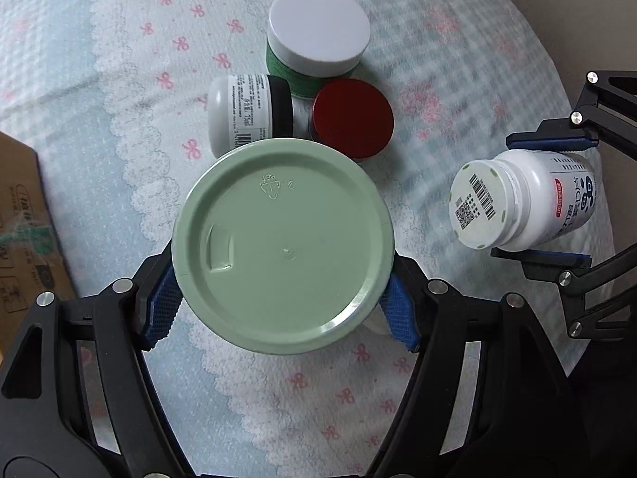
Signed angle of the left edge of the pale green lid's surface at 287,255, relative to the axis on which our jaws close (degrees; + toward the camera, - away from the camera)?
2
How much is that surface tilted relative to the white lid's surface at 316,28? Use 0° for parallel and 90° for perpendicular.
2°.
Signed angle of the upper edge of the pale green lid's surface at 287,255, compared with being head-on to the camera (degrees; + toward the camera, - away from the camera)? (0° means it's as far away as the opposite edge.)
6
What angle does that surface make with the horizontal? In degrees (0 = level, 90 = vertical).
1°.
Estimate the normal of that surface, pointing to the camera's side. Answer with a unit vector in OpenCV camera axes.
x=0.17, y=0.04, z=-0.98
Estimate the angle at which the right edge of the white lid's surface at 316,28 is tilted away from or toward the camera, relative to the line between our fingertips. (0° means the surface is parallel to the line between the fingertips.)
Away from the camera by 4°.
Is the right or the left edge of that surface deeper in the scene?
The right edge.
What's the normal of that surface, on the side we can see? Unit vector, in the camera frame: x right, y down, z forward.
x=0.21, y=0.07, z=-0.98
